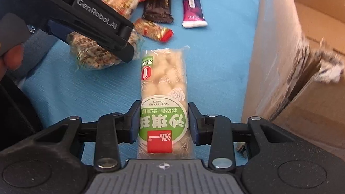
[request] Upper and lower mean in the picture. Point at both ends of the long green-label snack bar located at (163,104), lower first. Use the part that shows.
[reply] (165,159) and (162,48)
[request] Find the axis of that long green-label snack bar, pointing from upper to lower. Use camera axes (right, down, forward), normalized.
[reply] [0.05, 0.85, -0.53]
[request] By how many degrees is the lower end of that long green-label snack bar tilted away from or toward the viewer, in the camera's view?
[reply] toward the viewer by 33 degrees
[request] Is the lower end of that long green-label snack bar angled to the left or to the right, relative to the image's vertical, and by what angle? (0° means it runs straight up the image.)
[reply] to the right by 1 degree
